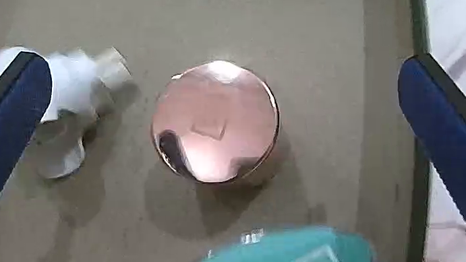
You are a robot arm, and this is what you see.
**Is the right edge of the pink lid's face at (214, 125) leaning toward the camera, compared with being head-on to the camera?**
yes

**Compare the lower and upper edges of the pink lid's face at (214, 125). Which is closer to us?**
the lower edge

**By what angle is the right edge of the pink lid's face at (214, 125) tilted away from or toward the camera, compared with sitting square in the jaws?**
toward the camera by 12 degrees

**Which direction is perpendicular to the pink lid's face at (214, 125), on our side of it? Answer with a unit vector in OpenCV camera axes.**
[-0.17, -0.20, -0.96]

